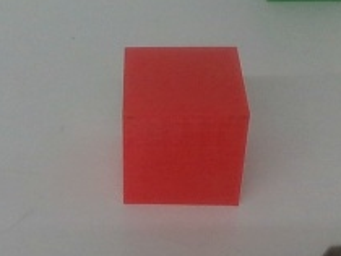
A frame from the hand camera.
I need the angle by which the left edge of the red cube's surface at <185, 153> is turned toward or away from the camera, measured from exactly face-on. 3 deg toward the camera
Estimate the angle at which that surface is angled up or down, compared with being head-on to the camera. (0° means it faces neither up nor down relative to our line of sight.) 40 deg down
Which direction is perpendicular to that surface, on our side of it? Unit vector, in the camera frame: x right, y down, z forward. x=0.03, y=0.62, z=-0.79
